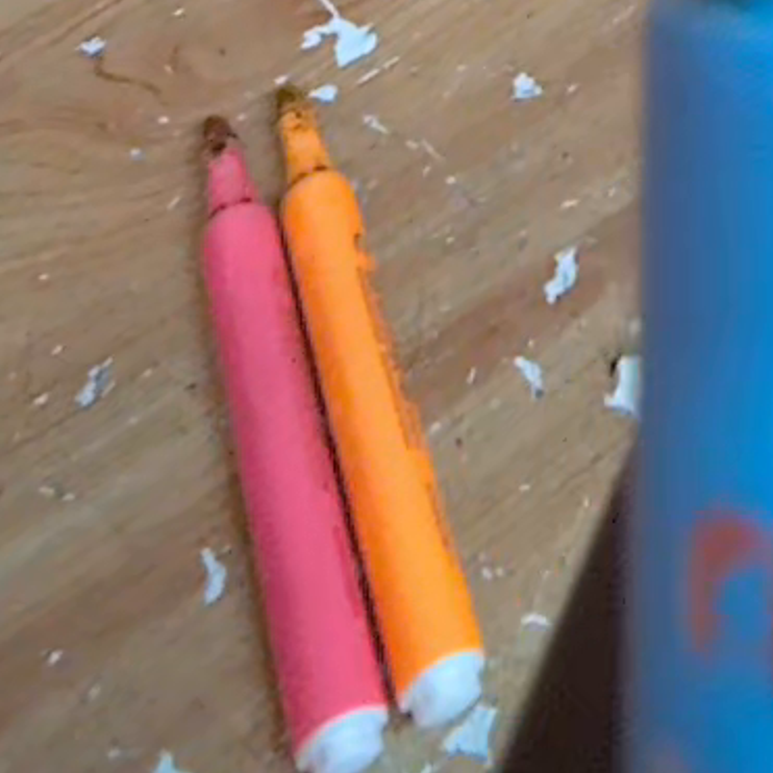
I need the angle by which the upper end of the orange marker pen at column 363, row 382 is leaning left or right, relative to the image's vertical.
15 degrees left
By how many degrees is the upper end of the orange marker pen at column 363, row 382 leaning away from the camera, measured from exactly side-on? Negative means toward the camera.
24
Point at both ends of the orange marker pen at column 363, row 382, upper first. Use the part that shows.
column 286, row 84 and column 451, row 721
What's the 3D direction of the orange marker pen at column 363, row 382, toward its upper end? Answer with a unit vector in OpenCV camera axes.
x=-0.32, y=-0.87, z=0.38
